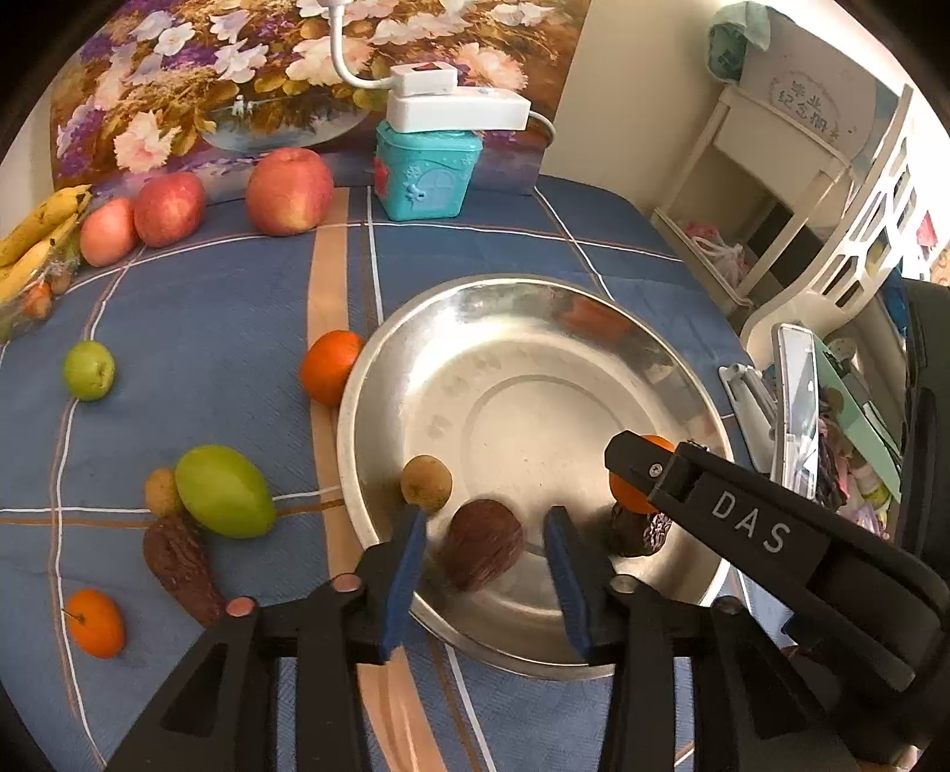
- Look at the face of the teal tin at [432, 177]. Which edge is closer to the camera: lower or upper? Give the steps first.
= Normal (right, down, forward): x=0.39, y=0.83, z=-0.39
Result: upper
